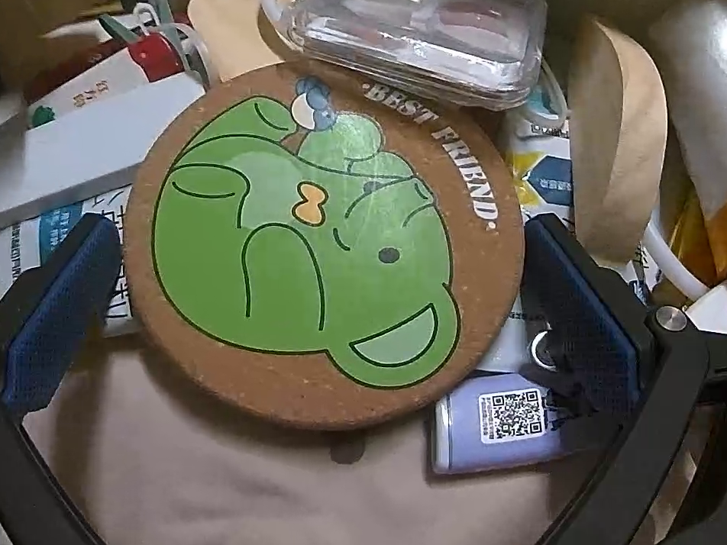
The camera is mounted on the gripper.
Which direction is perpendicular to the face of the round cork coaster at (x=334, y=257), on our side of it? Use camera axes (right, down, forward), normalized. [0.07, -0.27, -0.96]
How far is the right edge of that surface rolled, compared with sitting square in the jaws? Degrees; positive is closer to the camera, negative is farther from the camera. 1
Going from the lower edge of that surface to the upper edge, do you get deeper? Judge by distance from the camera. yes
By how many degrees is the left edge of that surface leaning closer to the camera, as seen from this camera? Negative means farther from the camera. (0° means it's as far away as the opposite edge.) 1
